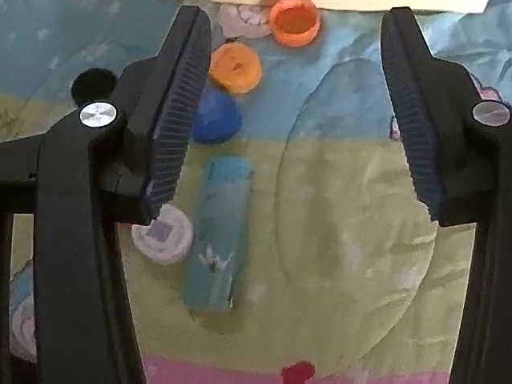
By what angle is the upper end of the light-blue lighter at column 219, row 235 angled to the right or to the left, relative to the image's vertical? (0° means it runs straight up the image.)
Right by 9 degrees.
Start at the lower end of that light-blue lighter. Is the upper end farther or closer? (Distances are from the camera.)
Farther.
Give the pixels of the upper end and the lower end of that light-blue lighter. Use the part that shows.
column 231, row 155 and column 207, row 313
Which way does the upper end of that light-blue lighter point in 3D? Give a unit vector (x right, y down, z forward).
[0.12, -0.94, 0.31]
